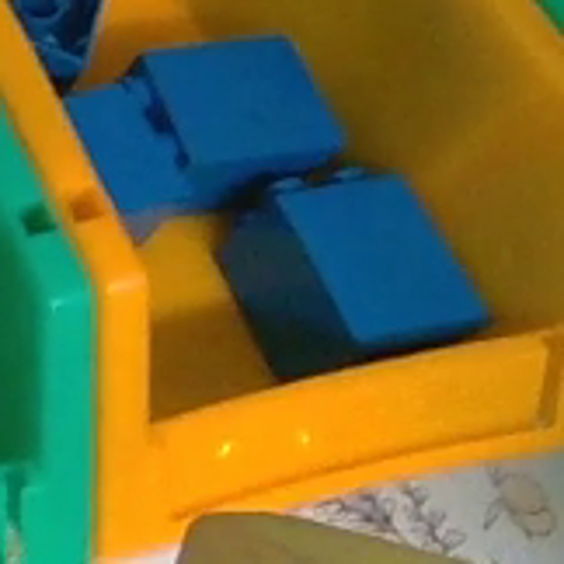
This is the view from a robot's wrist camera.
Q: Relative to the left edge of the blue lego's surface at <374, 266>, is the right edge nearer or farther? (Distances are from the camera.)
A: farther
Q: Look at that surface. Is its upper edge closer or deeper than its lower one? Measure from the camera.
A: deeper
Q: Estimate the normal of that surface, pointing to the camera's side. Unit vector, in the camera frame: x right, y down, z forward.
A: (0.40, -0.42, -0.81)
